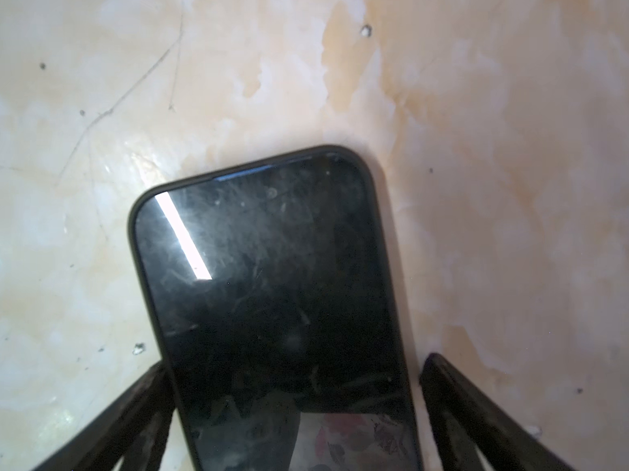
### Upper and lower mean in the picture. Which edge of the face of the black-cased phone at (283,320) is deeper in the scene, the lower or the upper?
the lower edge

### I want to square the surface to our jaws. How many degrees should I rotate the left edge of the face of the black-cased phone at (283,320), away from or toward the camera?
0°

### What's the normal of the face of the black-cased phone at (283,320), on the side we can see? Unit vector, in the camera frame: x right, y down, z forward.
(0.08, 0.19, -0.98)

